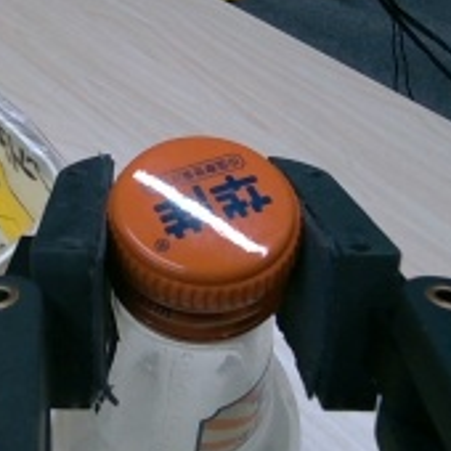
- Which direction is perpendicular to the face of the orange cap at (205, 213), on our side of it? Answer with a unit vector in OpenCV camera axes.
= (0.12, -0.67, -0.73)
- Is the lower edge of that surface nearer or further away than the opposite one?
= Nearer.
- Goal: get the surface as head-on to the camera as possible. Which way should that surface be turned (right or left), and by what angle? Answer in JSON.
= {"turn": "left", "degrees": 7}
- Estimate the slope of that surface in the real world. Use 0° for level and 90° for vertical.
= 6 degrees.
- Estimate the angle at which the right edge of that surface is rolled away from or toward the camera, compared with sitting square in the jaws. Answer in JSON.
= {"direction": "none", "degrees": 0}
